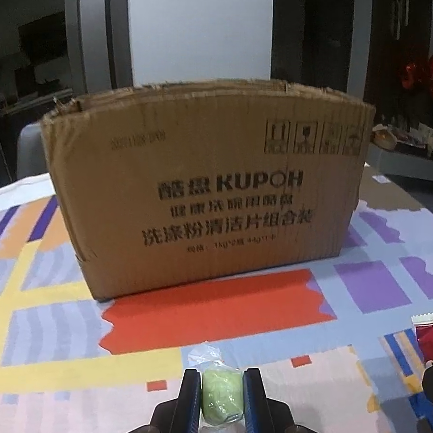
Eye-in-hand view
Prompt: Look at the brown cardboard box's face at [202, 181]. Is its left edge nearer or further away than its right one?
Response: nearer

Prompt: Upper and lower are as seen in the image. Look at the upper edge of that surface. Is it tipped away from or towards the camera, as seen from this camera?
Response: towards the camera

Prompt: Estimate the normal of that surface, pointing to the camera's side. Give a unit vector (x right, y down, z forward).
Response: x=0.25, y=0.50, z=-0.83

